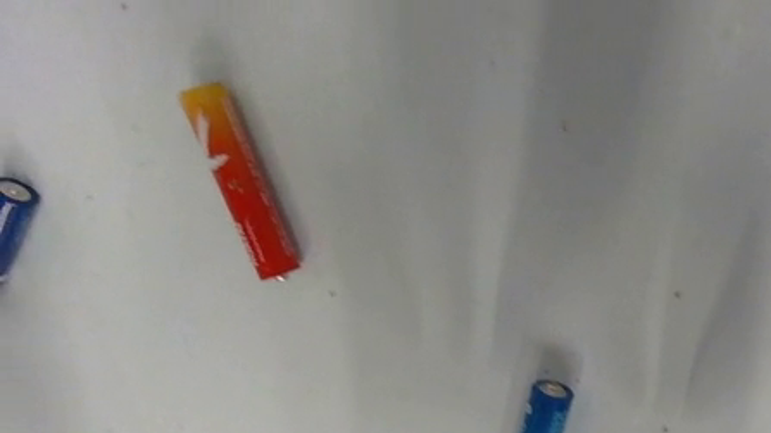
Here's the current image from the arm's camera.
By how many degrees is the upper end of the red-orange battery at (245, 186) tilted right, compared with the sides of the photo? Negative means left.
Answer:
-22
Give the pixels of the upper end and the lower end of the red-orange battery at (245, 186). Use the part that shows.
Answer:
(203, 85) and (282, 277)
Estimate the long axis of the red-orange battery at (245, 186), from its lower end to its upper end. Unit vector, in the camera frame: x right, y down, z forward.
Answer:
x=-0.31, y=-0.95, z=0.00
